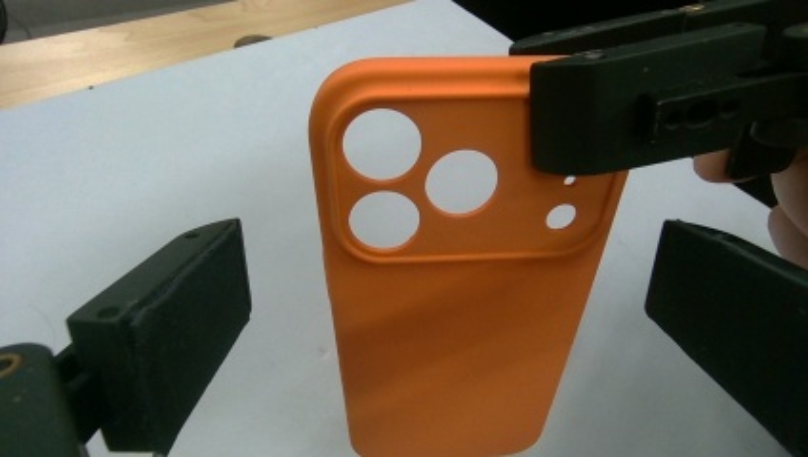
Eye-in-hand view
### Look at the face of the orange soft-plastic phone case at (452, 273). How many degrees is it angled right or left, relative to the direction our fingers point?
right by 5 degrees

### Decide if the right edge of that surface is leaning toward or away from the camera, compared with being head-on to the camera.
away

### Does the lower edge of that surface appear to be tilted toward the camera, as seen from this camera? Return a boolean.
false

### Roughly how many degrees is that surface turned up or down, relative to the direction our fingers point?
down by 17 degrees

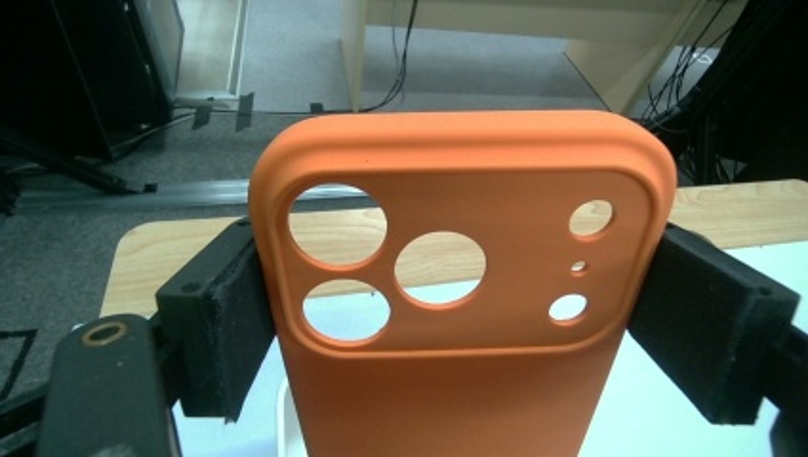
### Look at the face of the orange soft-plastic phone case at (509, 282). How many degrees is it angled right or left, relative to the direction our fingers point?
right by 1 degree

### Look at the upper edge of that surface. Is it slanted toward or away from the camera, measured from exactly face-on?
toward

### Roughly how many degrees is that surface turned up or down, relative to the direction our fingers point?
down by 12 degrees

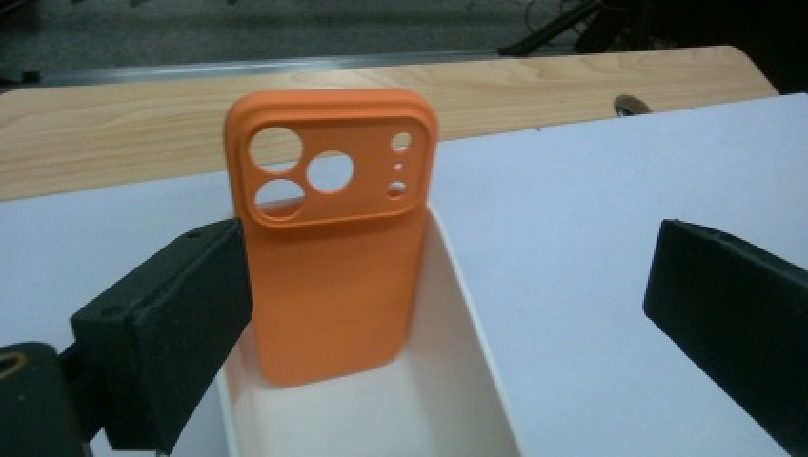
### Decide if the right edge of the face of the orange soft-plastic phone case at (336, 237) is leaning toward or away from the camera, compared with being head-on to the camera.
away

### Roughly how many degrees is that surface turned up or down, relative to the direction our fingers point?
down by 23 degrees

